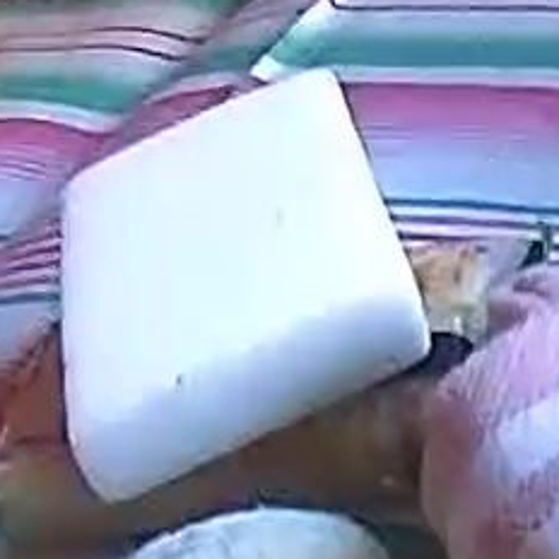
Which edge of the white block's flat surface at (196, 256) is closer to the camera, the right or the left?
right
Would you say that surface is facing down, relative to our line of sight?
no
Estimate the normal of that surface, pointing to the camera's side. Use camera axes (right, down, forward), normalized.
x=-0.42, y=-0.73, z=-0.54
